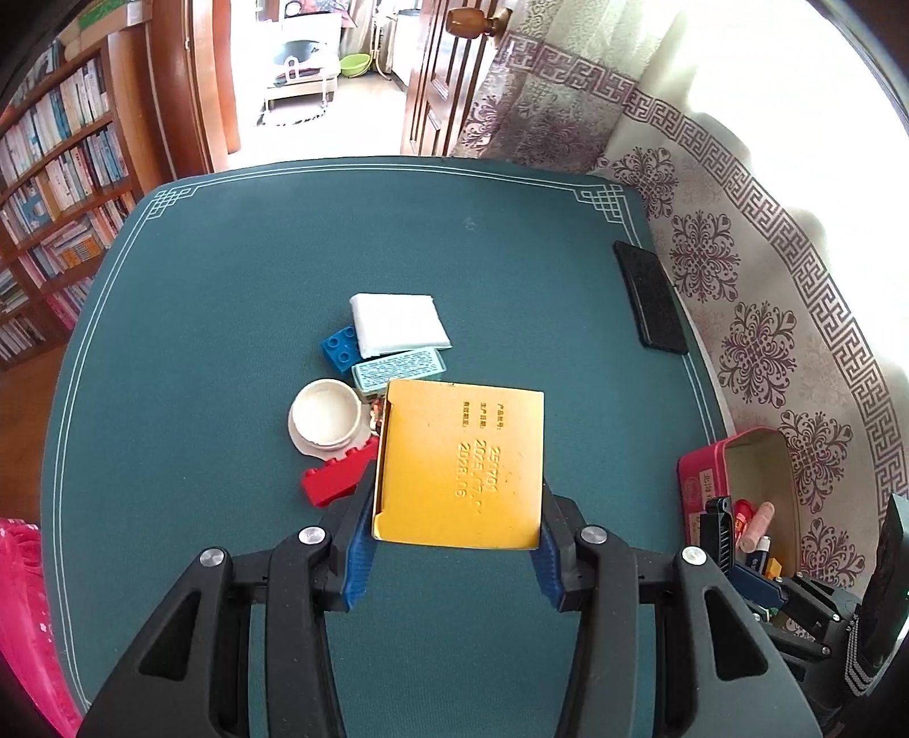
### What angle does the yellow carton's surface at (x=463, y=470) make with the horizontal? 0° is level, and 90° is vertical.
11 degrees.

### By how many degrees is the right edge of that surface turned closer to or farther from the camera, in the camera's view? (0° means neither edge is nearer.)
Farther from the camera by 5 degrees.

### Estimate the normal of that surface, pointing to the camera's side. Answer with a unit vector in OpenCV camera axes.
x=0.06, y=-0.32, z=-0.95

